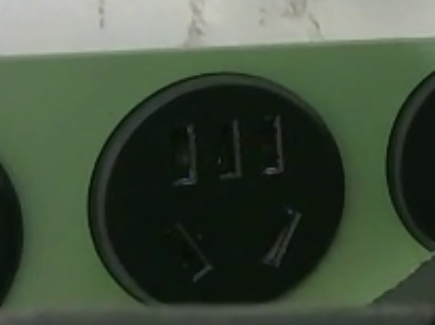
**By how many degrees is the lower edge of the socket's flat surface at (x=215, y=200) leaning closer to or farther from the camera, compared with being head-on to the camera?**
6 deg farther

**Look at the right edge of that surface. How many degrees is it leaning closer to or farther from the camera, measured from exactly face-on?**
13 deg farther

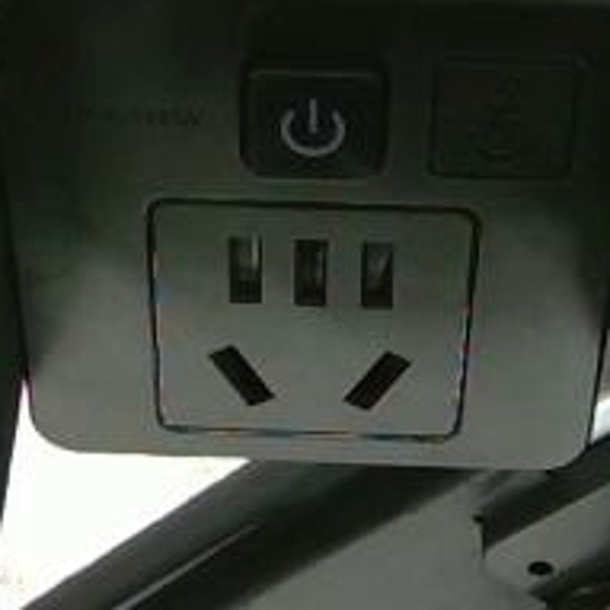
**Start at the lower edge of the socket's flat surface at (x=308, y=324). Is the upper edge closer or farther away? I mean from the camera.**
closer

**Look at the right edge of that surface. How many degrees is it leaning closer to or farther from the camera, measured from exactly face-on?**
2 deg closer

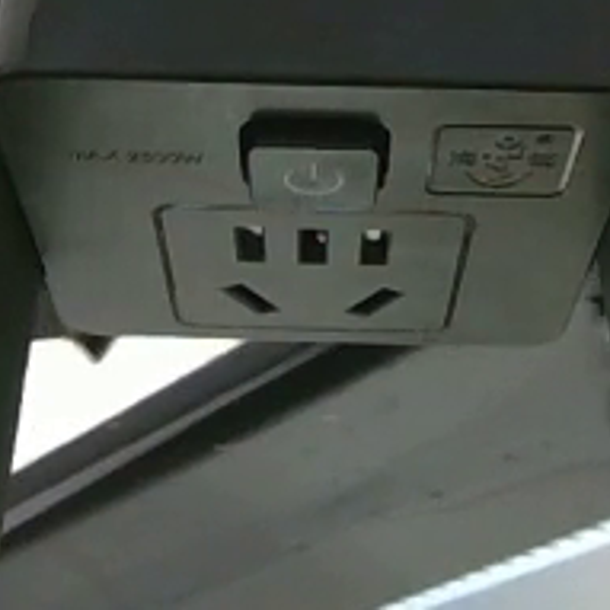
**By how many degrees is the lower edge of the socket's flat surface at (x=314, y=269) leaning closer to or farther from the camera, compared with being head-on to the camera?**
63 deg farther

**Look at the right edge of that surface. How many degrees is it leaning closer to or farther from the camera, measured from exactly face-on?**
3 deg closer

